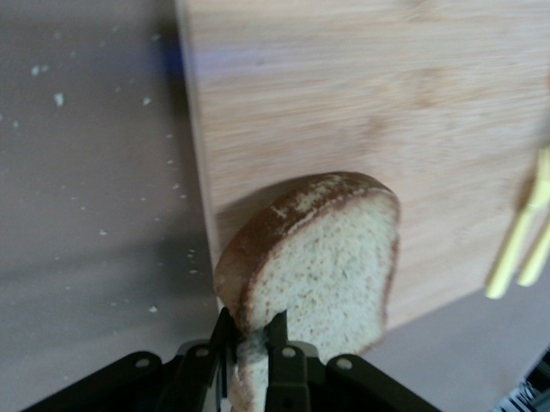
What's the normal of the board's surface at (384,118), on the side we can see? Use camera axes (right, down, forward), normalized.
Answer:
x=0.40, y=0.49, z=-0.77
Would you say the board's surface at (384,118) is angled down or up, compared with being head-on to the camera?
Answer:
Down.
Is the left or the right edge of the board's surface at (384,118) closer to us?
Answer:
The left edge.
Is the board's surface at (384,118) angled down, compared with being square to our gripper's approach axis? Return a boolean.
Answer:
True
